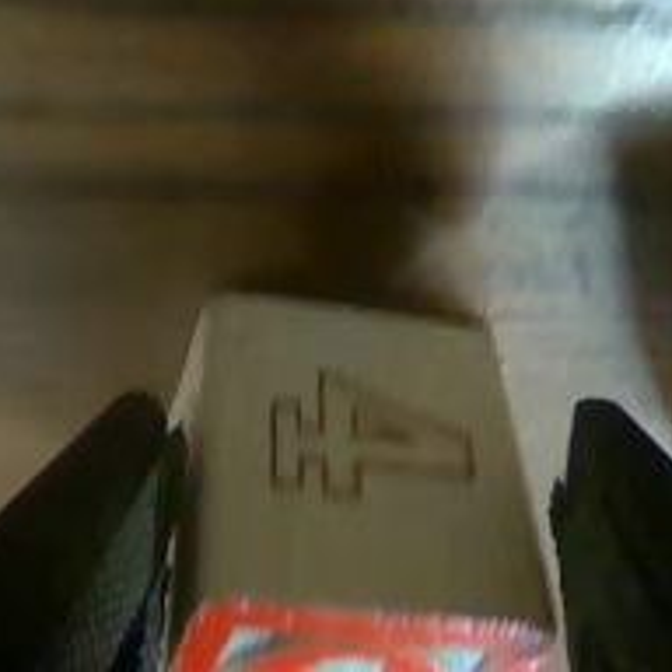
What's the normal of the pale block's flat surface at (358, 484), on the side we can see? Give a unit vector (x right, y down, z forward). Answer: x=0.20, y=-0.67, z=-0.71
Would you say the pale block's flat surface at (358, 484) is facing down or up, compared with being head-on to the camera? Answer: up
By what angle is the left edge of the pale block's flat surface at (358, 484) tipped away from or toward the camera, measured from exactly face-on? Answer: toward by 15 degrees
